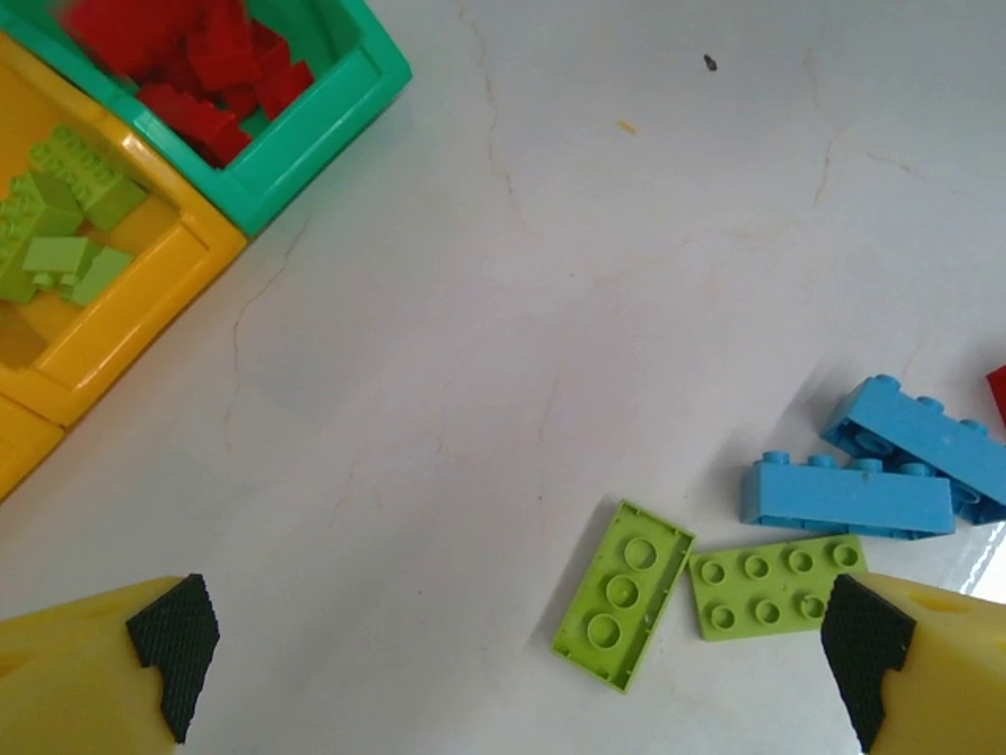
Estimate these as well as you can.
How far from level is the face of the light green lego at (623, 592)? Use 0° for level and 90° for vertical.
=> 2 deg
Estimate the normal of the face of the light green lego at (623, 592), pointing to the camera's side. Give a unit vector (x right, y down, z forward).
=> (-0.17, -0.35, -0.92)
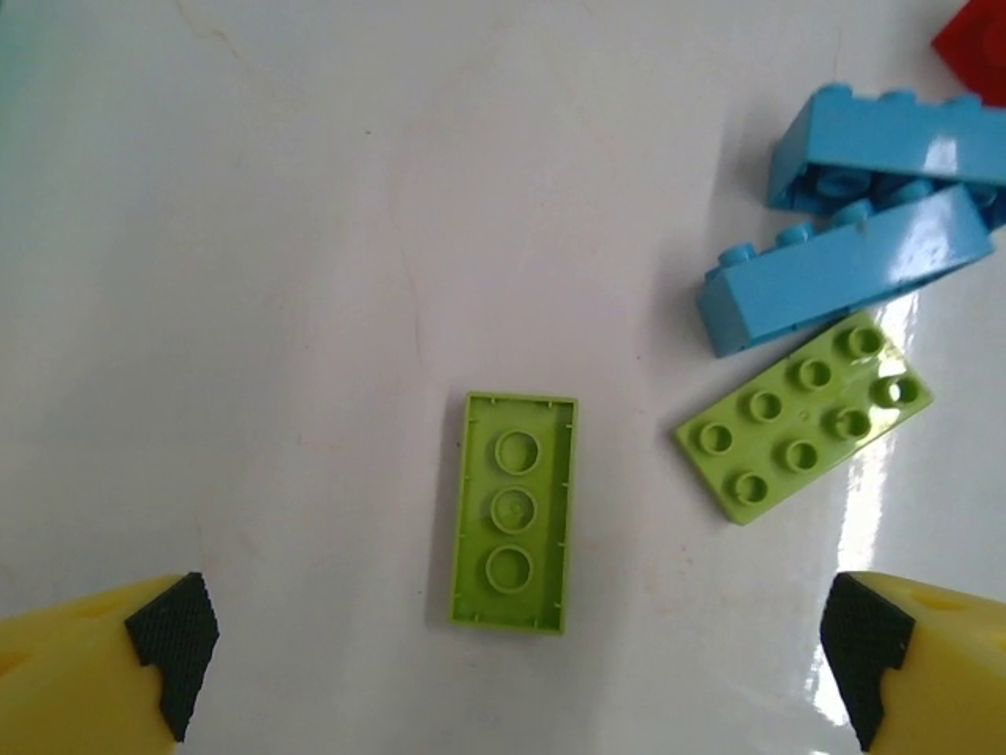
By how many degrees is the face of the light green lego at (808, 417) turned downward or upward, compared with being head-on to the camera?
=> 5 deg upward
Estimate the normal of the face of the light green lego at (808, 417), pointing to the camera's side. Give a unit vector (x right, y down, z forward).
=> (-0.10, -0.14, -0.98)
